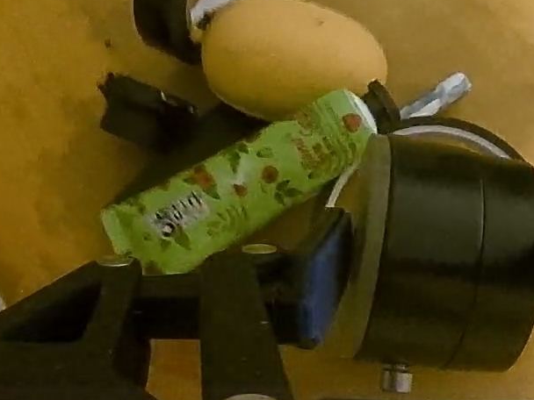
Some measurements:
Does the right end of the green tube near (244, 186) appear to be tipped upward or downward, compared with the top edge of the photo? Up.
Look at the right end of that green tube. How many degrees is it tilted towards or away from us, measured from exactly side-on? Towards by 9°.
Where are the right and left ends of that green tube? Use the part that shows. (369, 112) and (120, 259)
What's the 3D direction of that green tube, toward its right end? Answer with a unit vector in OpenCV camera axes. (0.85, -0.51, -0.13)
